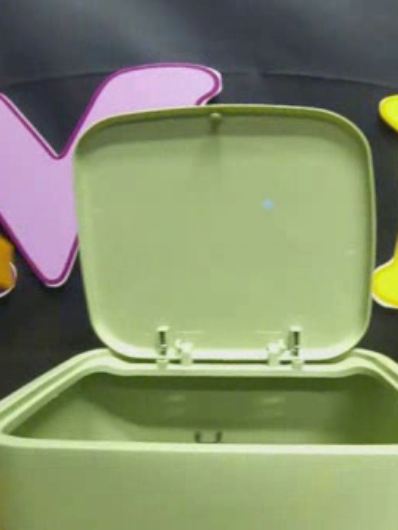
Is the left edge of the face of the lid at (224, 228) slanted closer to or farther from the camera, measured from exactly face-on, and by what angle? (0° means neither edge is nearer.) farther by 4°
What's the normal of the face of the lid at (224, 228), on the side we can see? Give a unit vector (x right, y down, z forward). (-0.12, 0.08, -0.99)
